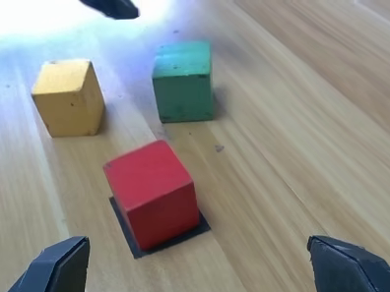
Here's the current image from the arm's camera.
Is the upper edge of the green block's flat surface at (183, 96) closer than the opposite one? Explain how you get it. Normal (right, down, forward): (-0.03, 0.67, -0.74)
Result: Yes.
